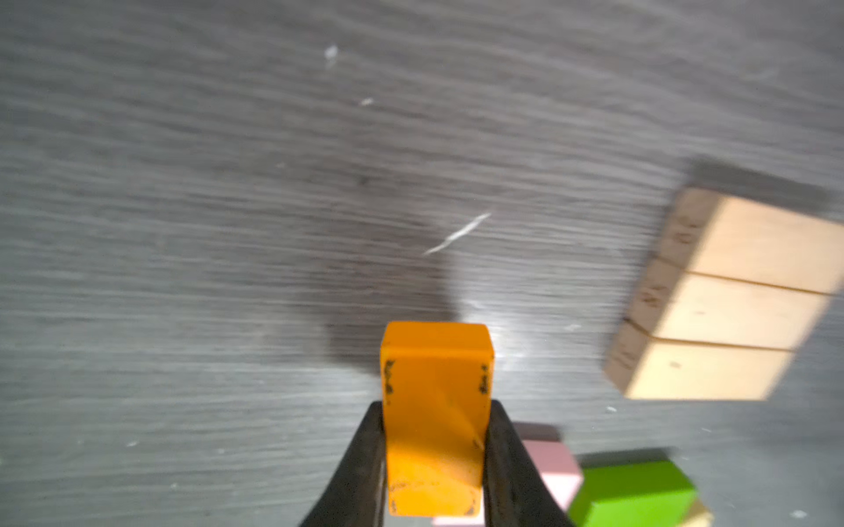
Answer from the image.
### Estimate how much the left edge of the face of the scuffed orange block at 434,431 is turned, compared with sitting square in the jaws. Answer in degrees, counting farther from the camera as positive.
3

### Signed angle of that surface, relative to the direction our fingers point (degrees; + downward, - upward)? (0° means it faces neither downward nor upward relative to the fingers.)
-11

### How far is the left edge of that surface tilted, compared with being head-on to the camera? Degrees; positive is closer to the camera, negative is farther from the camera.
-2

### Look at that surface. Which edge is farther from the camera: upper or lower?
The lower edge.

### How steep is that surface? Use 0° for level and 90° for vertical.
13°.

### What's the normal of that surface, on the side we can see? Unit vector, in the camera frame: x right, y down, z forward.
[-0.07, 0.31, -0.95]

